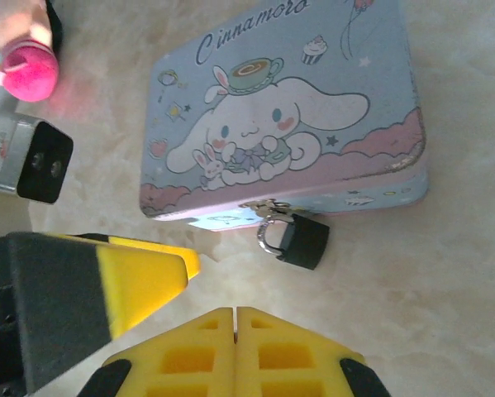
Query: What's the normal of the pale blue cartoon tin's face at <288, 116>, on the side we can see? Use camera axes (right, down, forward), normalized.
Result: (-0.51, -0.22, -0.83)
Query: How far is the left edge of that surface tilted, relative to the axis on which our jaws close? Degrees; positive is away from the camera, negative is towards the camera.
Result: 33
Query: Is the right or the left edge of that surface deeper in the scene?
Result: the left edge
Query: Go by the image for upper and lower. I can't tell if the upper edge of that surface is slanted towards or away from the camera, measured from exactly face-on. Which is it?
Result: away from the camera
